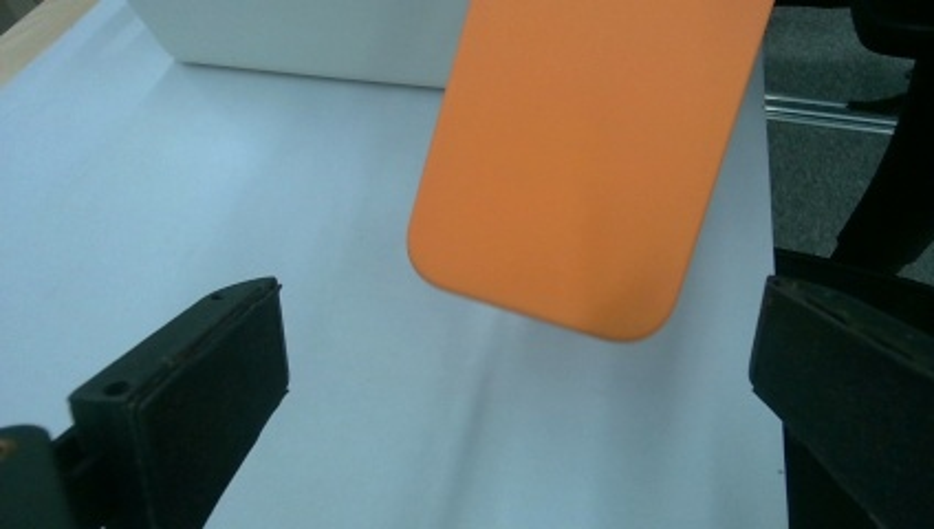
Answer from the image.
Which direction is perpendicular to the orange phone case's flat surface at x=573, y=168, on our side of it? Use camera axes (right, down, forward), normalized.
x=-0.16, y=0.05, z=-0.99
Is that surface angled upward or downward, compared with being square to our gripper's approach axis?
up
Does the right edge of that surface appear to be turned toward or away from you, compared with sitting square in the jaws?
toward
